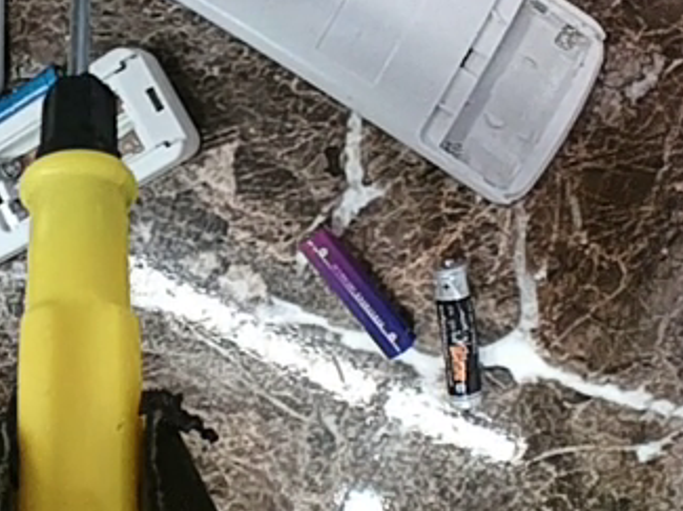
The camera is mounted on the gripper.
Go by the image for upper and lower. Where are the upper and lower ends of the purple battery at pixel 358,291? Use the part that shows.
311,233 and 405,350

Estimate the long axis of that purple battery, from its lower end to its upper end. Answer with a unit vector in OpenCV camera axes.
(-0.63, -0.76, -0.12)

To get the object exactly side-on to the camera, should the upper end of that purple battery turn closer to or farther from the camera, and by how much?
turn it farther from the camera by 10°

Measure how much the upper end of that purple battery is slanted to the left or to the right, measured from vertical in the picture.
to the left by 39°

